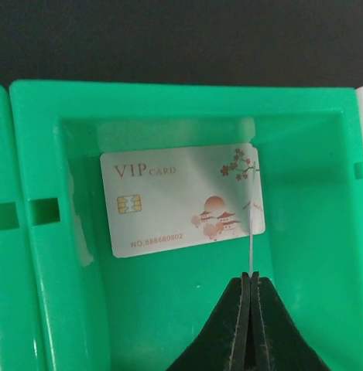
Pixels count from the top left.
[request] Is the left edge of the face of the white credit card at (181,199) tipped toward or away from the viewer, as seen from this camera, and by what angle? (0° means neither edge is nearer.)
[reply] 12 deg toward
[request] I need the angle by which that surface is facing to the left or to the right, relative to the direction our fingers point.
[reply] 28 deg right
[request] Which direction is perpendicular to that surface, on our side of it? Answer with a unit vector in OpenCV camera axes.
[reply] (0.20, -0.04, -0.98)
